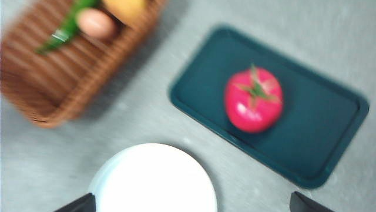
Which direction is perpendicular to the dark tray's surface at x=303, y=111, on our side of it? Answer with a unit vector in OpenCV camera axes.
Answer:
x=-0.15, y=-0.39, z=-0.91
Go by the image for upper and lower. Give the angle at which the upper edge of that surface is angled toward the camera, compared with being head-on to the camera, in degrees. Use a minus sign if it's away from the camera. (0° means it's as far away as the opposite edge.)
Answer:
-22
